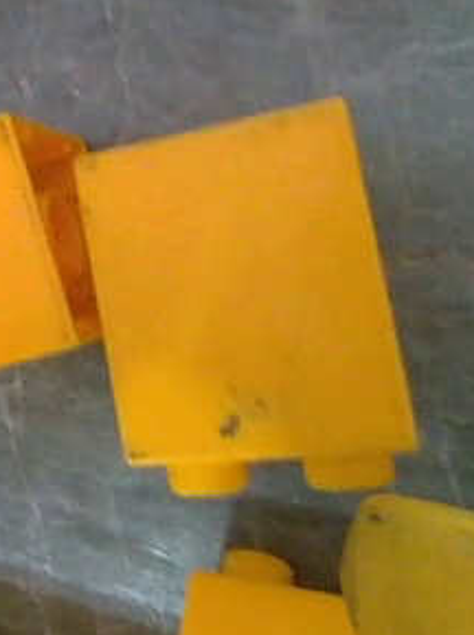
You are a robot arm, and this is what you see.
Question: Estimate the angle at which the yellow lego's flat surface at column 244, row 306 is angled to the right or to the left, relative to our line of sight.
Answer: to the left by 8 degrees

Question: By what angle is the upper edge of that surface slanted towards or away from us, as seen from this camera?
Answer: towards us by 4 degrees

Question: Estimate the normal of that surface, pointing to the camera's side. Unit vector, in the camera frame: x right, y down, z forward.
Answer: [-0.14, 0.08, -0.99]

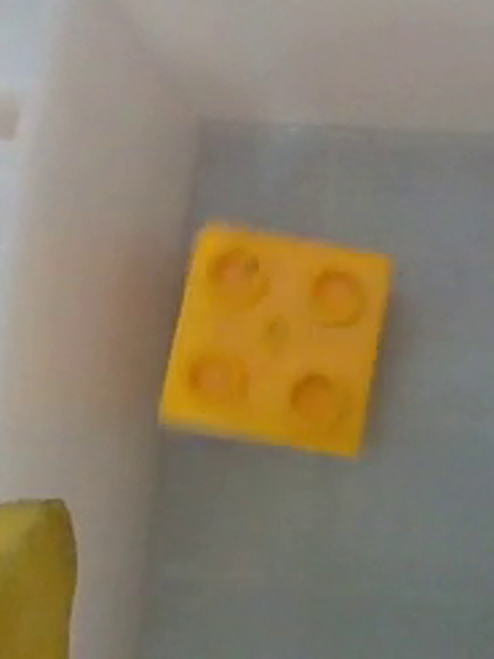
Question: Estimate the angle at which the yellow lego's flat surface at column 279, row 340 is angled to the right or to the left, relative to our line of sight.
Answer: to the left by 2 degrees

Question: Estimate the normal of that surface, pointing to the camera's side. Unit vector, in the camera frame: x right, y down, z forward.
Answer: [-0.06, -0.14, -0.99]

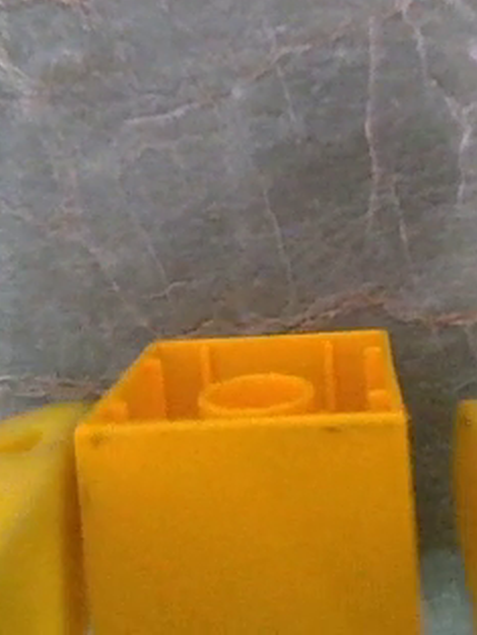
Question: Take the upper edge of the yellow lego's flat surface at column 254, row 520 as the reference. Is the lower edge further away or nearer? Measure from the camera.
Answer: further away

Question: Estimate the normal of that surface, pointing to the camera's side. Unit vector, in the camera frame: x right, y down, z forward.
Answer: [-0.12, 0.22, -0.97]

